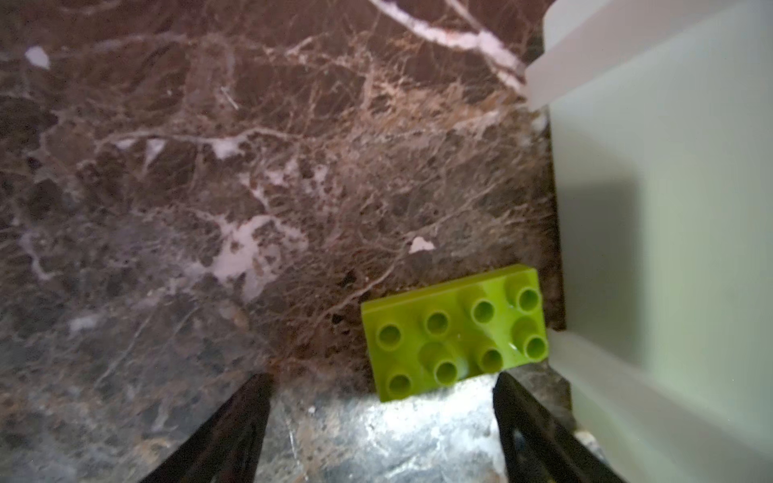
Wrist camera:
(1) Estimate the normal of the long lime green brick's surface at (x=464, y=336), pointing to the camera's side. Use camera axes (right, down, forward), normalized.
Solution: [0.12, 0.03, -0.99]
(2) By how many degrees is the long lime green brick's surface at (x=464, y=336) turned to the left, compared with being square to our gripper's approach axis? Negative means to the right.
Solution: -5
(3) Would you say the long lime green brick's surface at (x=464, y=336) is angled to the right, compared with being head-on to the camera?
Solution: yep
